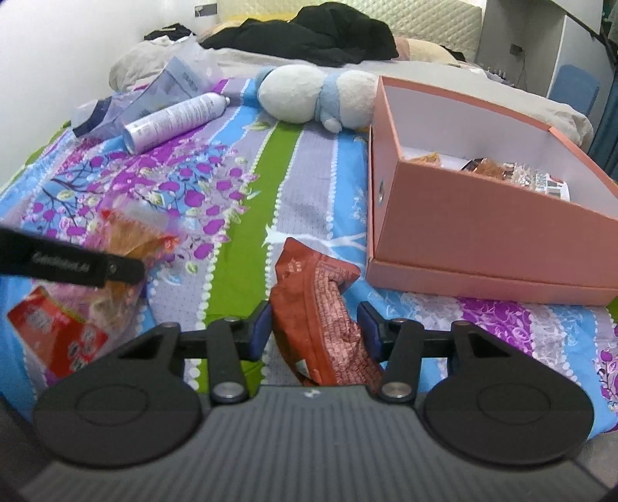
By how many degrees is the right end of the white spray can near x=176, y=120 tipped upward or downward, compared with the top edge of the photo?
up by 24 degrees

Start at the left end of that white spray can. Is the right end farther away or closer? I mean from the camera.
farther away

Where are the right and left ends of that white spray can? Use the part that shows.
x=229, y=99 and x=125, y=145

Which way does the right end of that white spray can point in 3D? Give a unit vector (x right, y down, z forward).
x=0.56, y=-0.59, z=0.58

